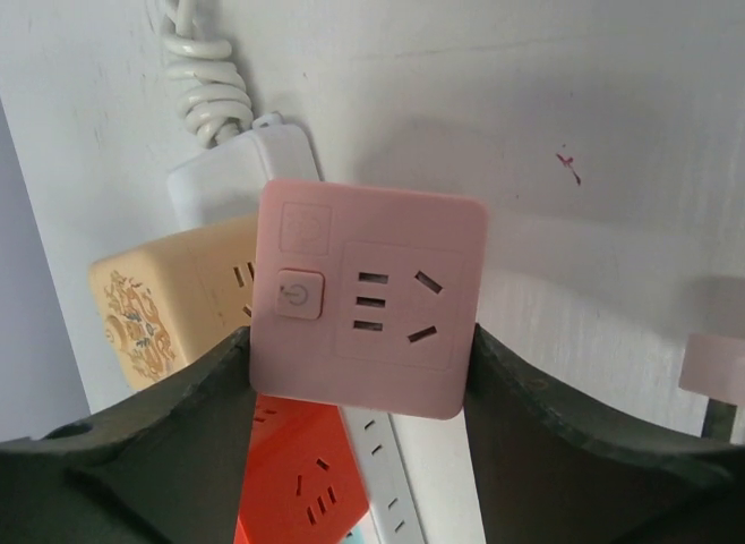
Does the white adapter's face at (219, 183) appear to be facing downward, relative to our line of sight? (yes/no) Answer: yes
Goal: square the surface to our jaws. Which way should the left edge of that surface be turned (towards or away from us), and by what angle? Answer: turn it 35 degrees towards us
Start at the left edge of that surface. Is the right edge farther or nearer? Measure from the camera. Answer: nearer
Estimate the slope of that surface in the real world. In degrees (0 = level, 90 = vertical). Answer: 4 degrees
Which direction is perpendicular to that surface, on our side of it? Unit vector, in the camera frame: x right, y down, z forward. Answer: x=-0.57, y=0.25, z=-0.78
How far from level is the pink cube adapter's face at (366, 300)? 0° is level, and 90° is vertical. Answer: 35 degrees
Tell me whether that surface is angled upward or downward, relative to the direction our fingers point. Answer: up
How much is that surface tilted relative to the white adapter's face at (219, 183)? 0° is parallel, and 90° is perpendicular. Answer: 32 degrees
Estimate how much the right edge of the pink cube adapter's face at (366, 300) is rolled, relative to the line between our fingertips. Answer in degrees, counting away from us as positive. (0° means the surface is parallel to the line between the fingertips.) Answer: -5
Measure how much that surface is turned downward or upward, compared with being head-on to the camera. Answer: 10 degrees down
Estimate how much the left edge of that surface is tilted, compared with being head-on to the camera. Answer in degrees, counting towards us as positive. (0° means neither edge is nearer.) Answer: -5
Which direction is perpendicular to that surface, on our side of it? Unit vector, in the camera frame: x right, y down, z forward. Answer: x=-0.08, y=0.11, z=-0.99
